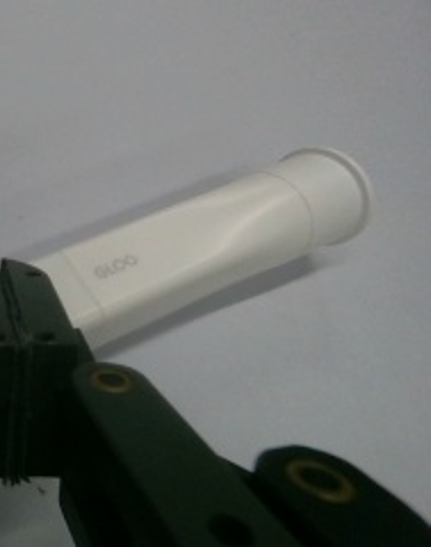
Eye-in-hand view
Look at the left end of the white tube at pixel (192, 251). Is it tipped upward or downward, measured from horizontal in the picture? Down.
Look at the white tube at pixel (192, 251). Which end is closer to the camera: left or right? Left.
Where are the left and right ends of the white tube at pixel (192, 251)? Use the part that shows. (56, 310) and (366, 176)
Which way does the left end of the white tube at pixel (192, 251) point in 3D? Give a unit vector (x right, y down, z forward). [-0.72, 0.36, -0.59]
